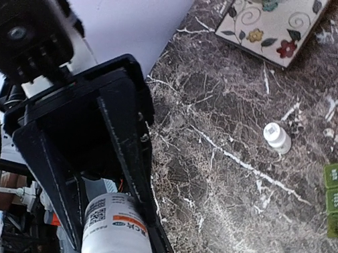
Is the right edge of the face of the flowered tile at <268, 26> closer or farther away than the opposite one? closer
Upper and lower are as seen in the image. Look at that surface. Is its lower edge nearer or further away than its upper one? nearer
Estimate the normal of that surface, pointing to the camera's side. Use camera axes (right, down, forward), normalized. (-0.70, -0.33, -0.64)
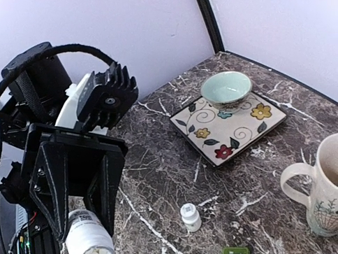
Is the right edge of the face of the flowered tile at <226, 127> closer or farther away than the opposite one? closer
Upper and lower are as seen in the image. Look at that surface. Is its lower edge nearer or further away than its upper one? nearer
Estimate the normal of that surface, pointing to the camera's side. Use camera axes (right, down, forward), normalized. (-0.31, -0.71, -0.63)
